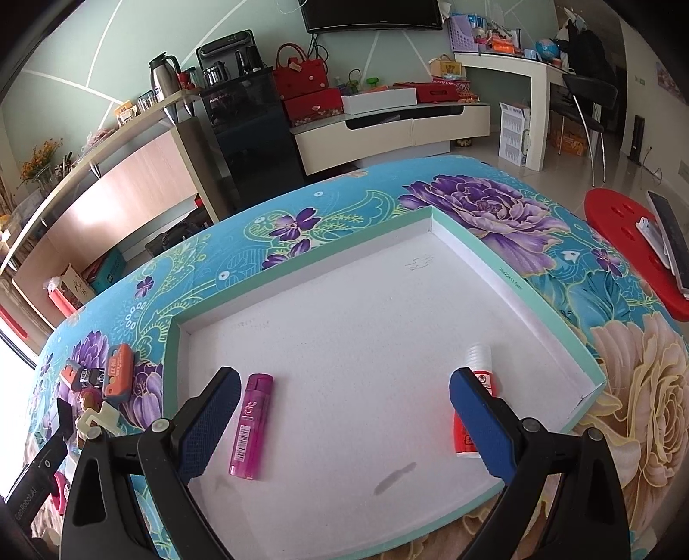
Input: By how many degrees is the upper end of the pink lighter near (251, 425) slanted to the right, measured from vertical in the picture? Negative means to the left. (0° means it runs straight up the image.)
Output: 11
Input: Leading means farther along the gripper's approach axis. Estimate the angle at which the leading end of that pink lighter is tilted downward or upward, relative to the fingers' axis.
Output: 37° upward
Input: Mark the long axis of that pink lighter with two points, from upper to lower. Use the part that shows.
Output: (263, 373) and (242, 477)
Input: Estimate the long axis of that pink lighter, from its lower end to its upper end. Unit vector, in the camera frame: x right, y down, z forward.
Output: (0.09, -0.75, 0.66)
